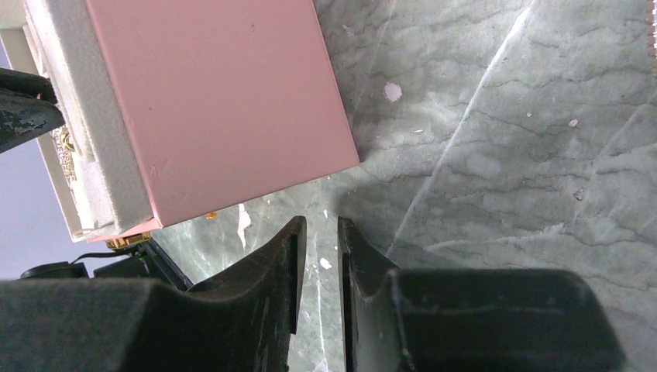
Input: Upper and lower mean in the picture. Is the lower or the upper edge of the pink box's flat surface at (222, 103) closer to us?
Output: Lower
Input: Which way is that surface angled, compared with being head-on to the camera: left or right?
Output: Right
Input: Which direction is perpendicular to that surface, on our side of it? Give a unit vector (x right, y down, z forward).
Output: x=0.64, y=-0.13, z=-0.75
